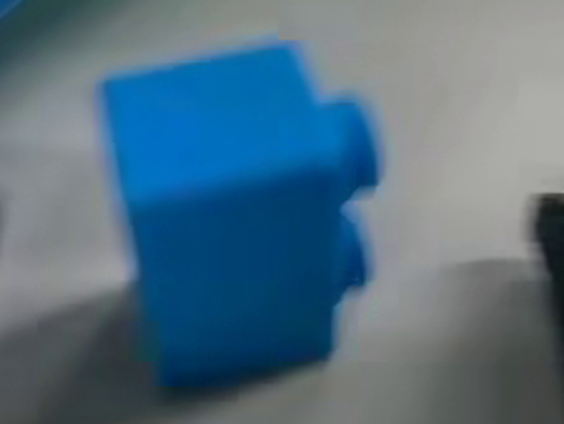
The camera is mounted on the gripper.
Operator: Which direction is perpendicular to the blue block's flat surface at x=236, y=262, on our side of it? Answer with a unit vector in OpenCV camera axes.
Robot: x=0.18, y=0.70, z=-0.69
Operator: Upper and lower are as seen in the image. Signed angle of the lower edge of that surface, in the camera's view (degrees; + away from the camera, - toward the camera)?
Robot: 48
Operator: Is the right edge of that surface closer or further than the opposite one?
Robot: Further
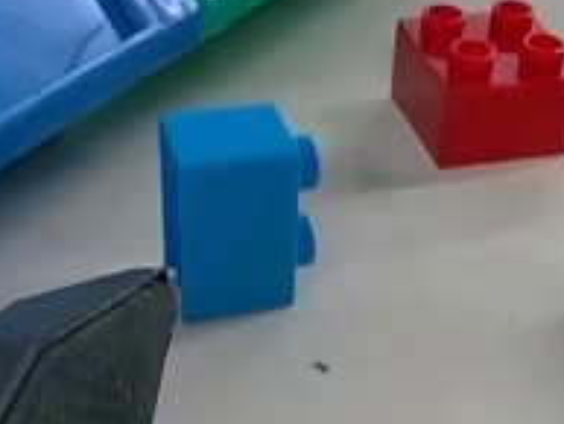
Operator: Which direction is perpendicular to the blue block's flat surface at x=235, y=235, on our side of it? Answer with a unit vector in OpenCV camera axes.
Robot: x=0.18, y=0.51, z=-0.84
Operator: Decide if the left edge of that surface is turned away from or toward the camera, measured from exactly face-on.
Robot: Toward the camera
